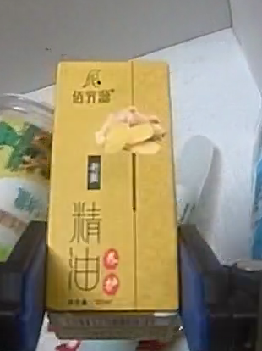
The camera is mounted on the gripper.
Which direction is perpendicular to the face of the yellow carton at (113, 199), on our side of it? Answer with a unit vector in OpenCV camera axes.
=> (0.00, -0.44, -0.90)
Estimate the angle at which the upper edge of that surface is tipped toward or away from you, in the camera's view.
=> 24° away
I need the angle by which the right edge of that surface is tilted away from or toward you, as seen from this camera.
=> 2° toward
